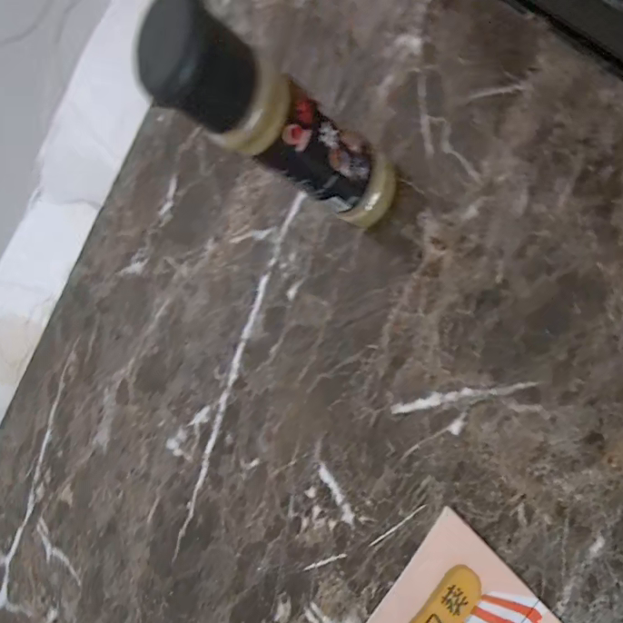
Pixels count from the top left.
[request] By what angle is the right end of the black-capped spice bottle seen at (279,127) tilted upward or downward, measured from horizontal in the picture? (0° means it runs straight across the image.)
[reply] downward by 34 degrees
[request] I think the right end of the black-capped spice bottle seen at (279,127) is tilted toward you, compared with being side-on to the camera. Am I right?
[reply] no
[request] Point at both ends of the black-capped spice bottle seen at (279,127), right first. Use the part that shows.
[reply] (391,204) and (139,32)
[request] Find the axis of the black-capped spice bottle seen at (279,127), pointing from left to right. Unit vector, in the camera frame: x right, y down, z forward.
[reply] (0.77, 0.26, 0.58)
